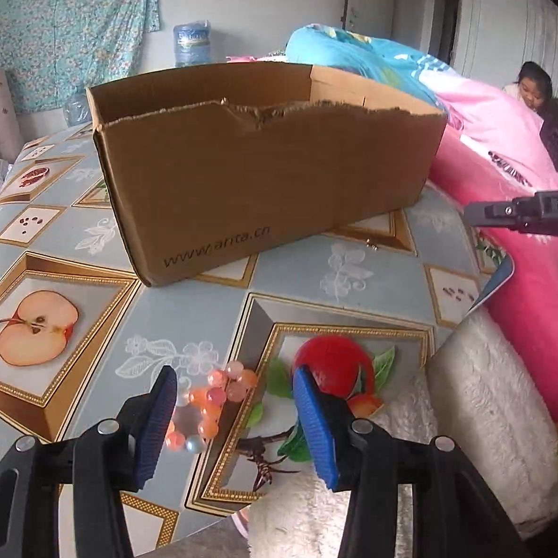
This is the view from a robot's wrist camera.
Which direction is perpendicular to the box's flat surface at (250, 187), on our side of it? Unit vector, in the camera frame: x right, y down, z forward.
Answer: [0.52, 0.69, -0.51]
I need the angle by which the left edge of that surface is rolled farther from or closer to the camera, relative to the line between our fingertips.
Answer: 26° closer
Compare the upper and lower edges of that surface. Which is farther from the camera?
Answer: lower
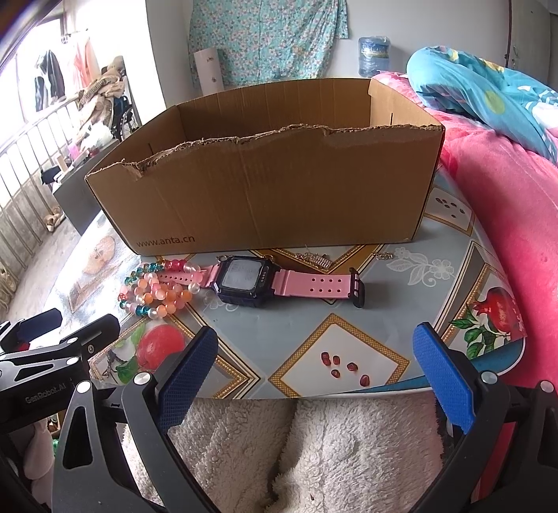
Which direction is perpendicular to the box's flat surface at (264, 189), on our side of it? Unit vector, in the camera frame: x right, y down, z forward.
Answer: [-0.07, 0.78, -0.62]
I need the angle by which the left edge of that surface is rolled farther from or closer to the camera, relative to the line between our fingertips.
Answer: 1° closer
